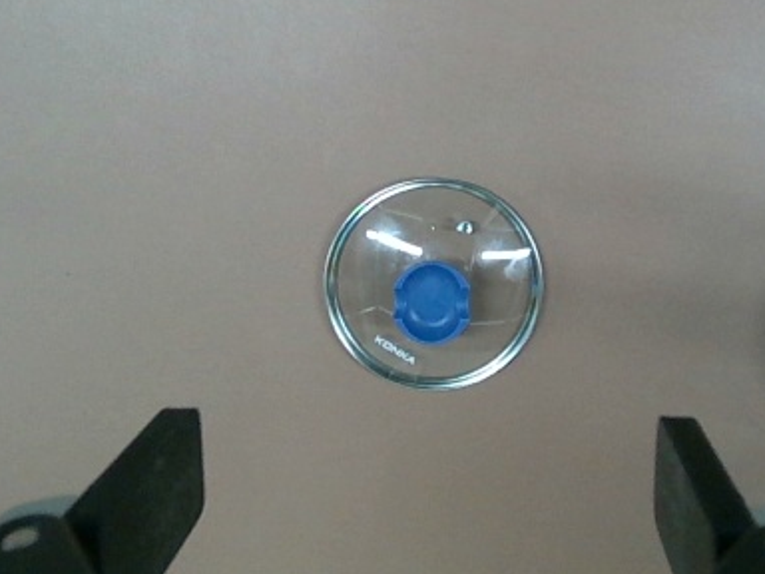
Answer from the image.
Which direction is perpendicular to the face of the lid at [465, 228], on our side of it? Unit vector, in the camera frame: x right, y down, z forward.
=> [-0.08, 0.25, -0.97]
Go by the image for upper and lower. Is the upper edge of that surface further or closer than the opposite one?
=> Closer
